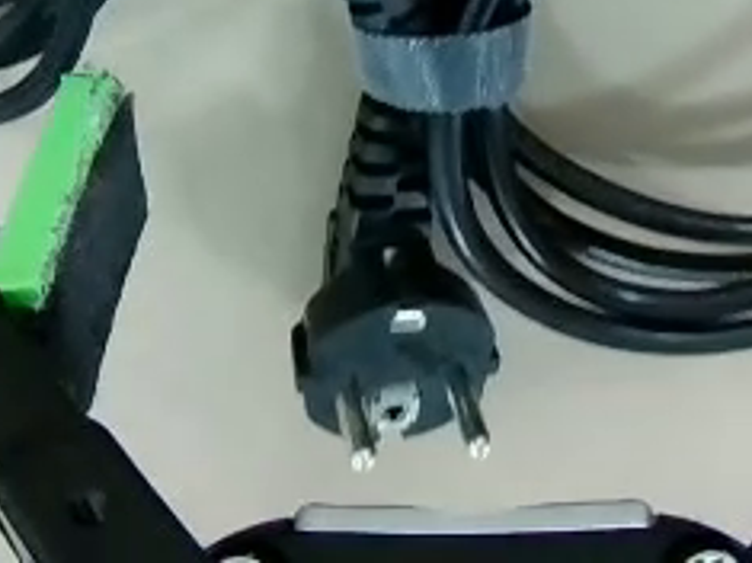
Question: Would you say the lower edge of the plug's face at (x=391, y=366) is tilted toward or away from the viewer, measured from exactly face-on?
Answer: away

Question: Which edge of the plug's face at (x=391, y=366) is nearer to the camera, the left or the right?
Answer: the left edge

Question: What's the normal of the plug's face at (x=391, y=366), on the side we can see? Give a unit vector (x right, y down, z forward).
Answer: [0.12, 0.58, -0.81]

